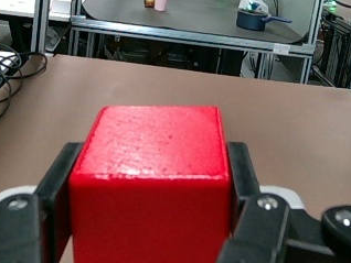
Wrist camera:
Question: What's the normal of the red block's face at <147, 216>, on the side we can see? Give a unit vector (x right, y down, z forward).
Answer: [-0.03, 0.40, -0.91]

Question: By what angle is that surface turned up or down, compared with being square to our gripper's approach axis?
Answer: down by 2°

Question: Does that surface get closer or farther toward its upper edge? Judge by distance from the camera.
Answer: closer

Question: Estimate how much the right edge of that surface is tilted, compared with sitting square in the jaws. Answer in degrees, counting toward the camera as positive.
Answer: 1

